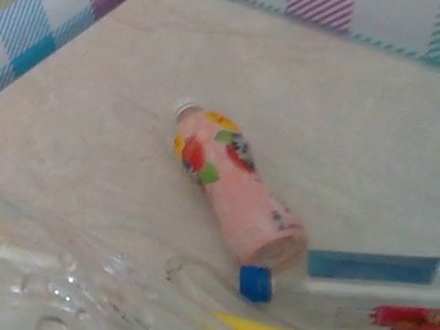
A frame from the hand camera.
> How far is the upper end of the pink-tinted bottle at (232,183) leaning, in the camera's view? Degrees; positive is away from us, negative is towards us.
32
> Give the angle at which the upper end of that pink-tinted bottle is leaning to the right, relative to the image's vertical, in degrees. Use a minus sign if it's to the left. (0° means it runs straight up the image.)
-30
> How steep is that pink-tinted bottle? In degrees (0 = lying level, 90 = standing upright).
4 degrees
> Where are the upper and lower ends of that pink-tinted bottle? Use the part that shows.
(186,104) and (282,269)
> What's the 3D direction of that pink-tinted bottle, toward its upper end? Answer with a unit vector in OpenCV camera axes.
(-0.40, -0.74, 0.54)
